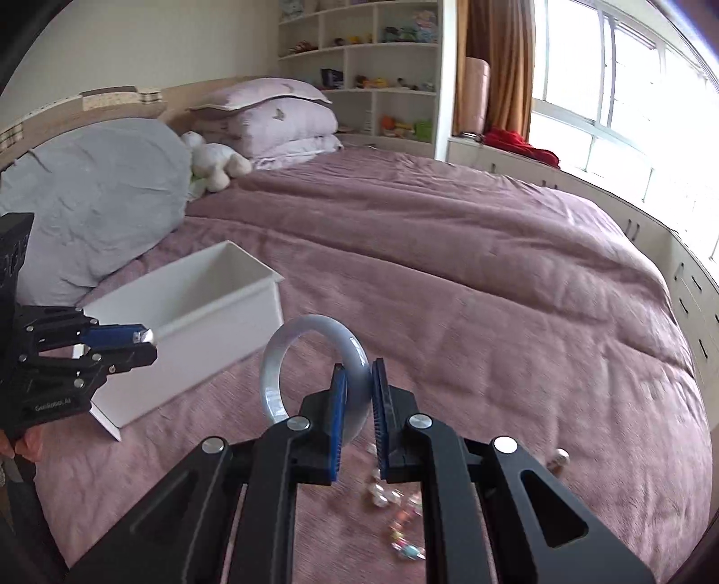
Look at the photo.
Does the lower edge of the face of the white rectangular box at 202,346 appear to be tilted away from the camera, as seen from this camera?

Yes.

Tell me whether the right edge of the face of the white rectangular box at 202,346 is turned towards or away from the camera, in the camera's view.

Away from the camera.

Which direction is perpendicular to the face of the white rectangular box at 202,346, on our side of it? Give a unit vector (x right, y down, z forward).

(0.71, 0.47, -0.52)

